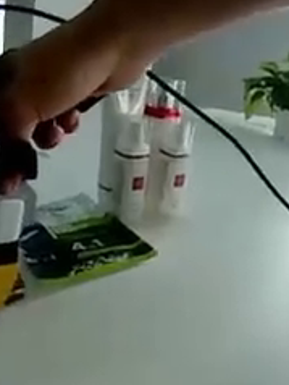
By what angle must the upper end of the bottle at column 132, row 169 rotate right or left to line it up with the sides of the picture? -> turn it left by 4°
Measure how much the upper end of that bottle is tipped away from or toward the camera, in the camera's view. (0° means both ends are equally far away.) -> toward the camera by 14°
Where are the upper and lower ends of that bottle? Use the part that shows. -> column 135, row 117 and column 128, row 222
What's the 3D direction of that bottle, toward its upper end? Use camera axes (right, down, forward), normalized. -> x=0.08, y=-0.95, z=-0.29
